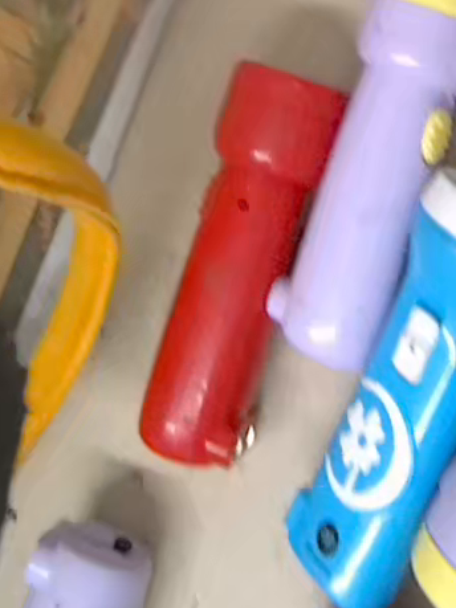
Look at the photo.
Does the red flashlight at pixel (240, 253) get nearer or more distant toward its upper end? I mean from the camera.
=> Nearer
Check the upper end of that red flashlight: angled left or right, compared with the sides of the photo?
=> Right
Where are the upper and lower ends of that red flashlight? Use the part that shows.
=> (290, 73) and (183, 463)
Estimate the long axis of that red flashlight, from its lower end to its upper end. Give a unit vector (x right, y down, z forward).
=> x=0.26, y=-0.94, z=-0.23
